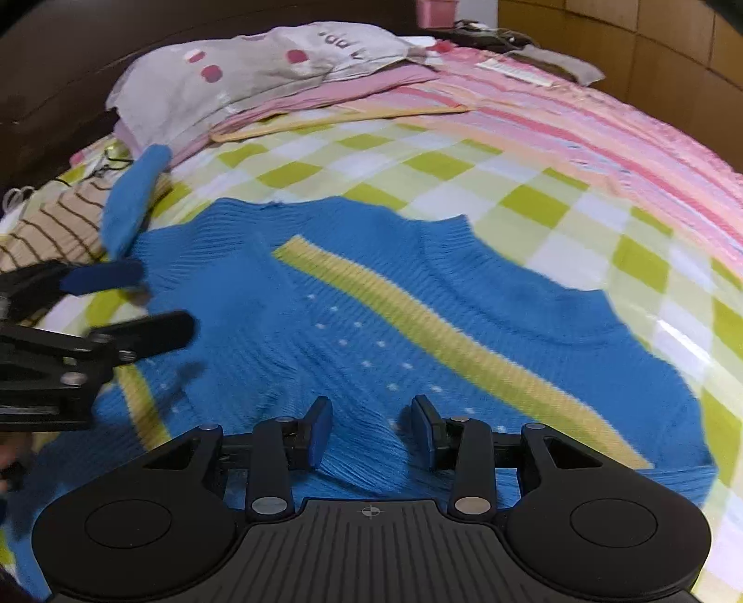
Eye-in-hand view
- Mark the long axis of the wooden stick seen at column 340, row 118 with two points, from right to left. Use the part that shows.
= column 471, row 111 and column 211, row 144
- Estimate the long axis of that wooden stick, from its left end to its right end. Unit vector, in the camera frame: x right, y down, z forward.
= (0.93, -0.26, 0.25)
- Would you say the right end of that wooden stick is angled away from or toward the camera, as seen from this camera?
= away
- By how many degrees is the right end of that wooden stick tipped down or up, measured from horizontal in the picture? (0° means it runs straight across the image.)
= 7° up
